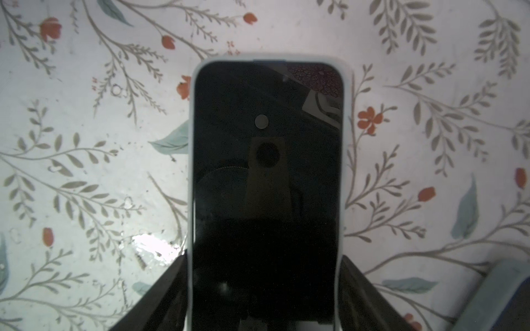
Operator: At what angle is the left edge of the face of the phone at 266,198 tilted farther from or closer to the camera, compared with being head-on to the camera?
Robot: 1 degree closer
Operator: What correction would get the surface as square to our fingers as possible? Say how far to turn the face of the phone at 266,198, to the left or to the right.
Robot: 0 degrees
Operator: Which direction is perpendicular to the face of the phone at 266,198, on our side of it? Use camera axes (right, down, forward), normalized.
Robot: x=0.01, y=0.01, z=-1.00
